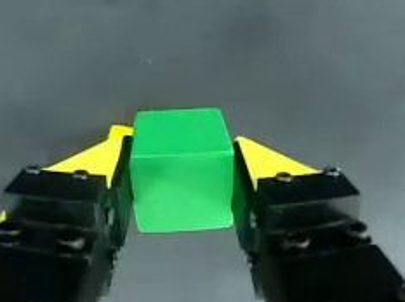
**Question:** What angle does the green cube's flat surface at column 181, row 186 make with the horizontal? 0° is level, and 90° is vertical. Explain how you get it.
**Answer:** Normal (right, down, forward): x=0.04, y=0.55, z=-0.83
Up: x=0.12, y=0.44, z=-0.89
Result: 8 degrees

